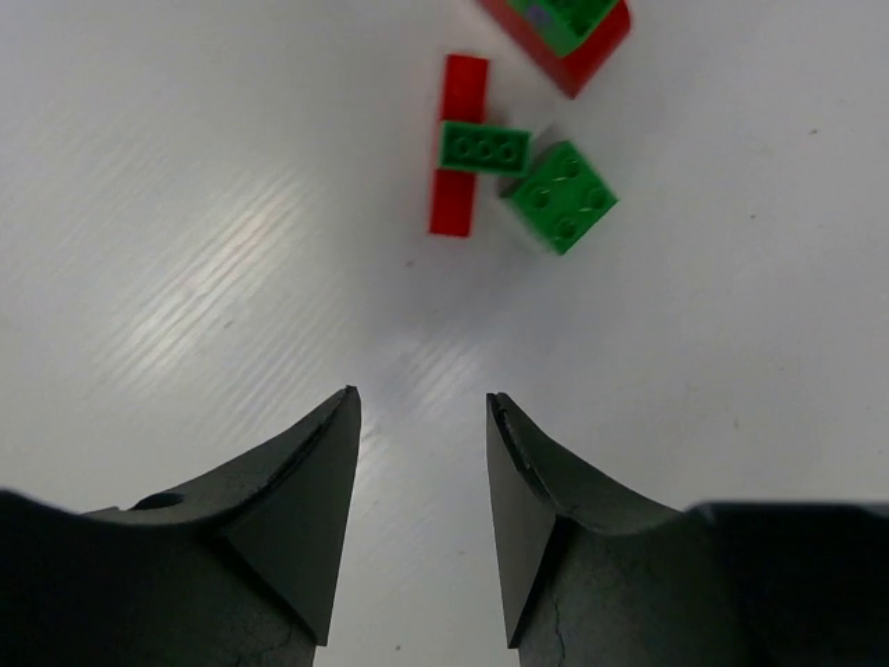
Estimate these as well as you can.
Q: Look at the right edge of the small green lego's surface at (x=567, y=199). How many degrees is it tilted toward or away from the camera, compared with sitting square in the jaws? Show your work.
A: Normal (right, down, forward): [0.15, 0.25, -0.96]
Line between the fingertips: [1.00, 0.01, 0.00]
Result: 9 deg away
